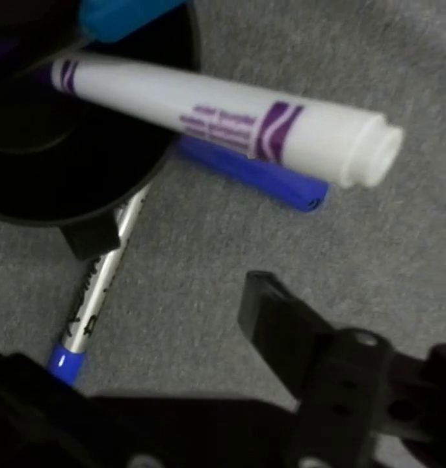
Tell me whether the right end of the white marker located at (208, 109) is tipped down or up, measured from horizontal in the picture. down
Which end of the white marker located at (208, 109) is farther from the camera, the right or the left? left
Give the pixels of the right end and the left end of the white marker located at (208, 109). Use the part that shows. (392, 164) and (53, 62)
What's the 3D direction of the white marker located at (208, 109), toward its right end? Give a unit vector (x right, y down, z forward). (0.82, 0.43, -0.37)
